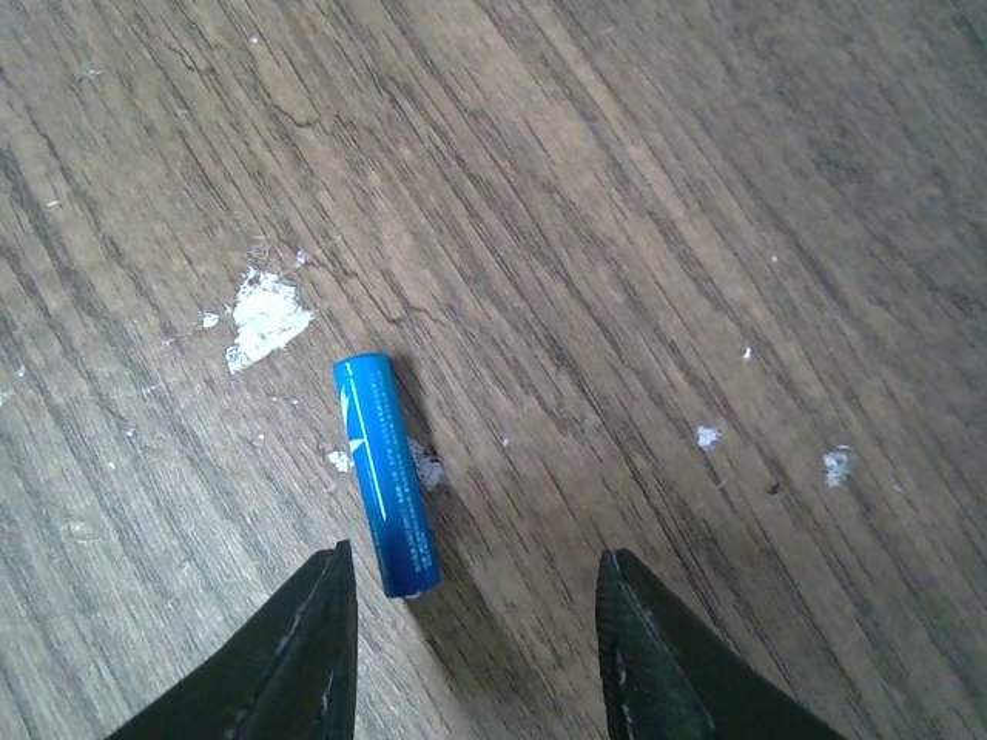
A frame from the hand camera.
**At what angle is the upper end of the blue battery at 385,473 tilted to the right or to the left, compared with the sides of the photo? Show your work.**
Ends: upper 357,355; lower 414,596
Result: To the left by 13°

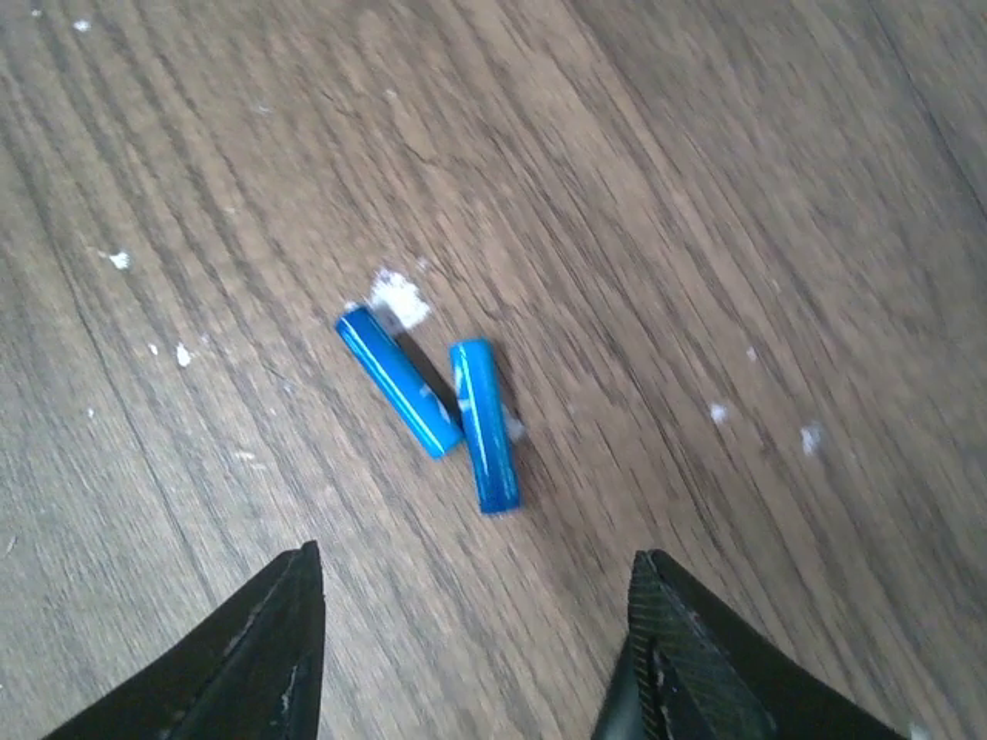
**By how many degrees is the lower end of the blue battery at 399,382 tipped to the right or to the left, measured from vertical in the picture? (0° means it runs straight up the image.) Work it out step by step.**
Ends: lower 451,449; upper 347,313
Result: To the right by 37°

